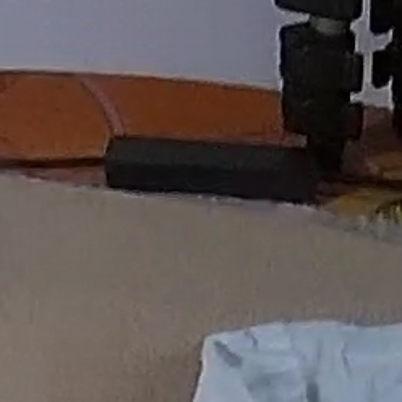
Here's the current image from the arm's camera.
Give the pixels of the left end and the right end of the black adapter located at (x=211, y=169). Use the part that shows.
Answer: (x=103, y=164) and (x=318, y=178)
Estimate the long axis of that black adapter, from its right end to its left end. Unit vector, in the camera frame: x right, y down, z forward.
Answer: [-1.00, -0.02, 0.03]
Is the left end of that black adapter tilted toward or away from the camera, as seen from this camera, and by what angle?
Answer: away by 1°
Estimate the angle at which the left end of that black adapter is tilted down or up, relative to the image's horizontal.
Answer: up by 4°
